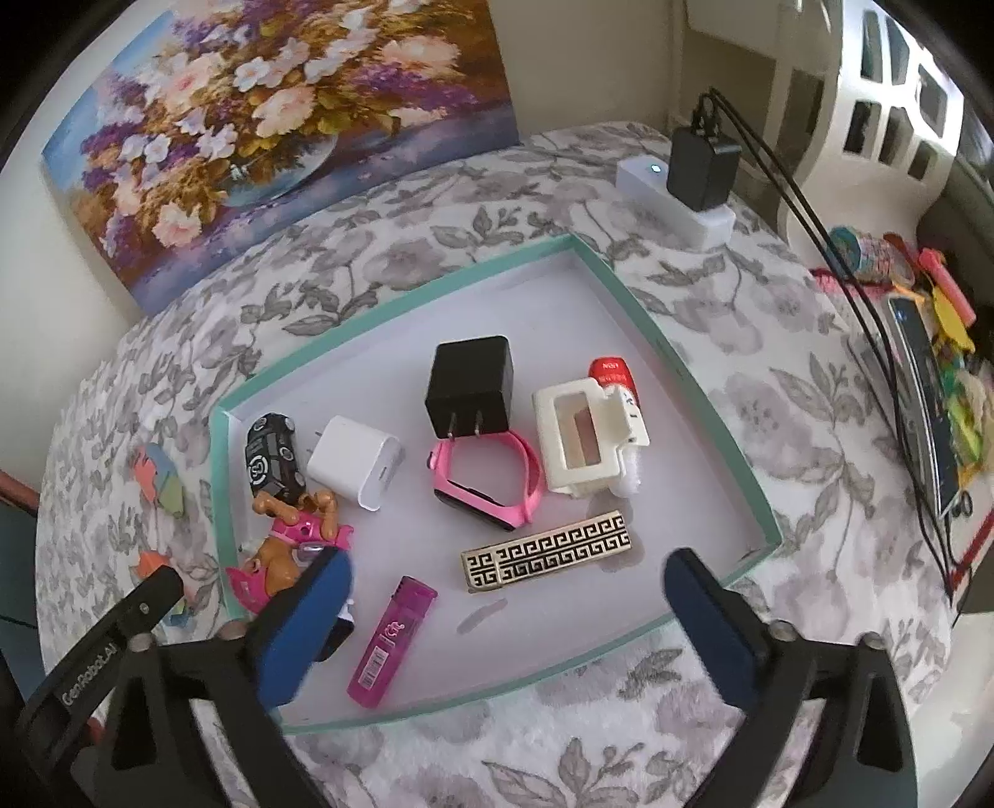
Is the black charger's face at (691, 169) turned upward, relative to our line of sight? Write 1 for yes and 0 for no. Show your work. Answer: Normal (right, down, forward): (-0.85, 0.52, -0.08)
Result: 0
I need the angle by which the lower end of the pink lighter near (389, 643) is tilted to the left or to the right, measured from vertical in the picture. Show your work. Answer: Ends: lower (358, 703); upper (421, 582)
Result: To the left by 27°.
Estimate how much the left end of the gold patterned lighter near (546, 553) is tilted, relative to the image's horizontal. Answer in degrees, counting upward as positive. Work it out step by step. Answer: Ends: left (465, 575); right (626, 527)
Result: -17
